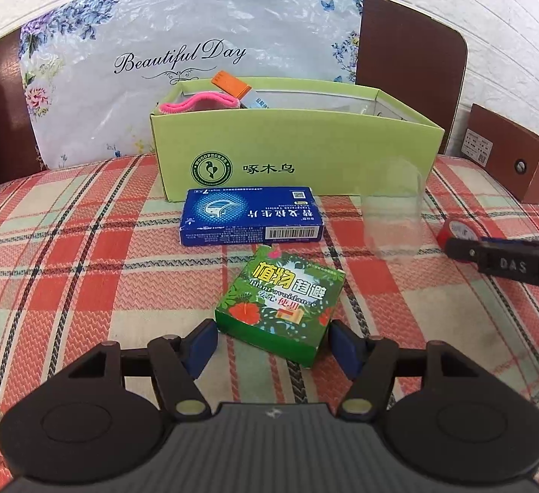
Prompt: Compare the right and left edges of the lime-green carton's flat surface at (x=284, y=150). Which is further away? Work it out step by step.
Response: Normal (right, down, forward): x=0.12, y=0.72, z=-0.69
Result: Right

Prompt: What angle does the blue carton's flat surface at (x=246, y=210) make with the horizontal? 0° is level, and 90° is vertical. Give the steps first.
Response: Normal (right, down, forward): x=0.06, y=-0.71, z=-0.70
Up: x=0.05, y=-0.73, z=-0.68
Result: 1 degree

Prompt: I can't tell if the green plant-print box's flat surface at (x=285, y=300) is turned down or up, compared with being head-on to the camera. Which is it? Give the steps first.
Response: Normal (right, down, forward): x=0.04, y=-0.72, z=-0.69
Result: Up

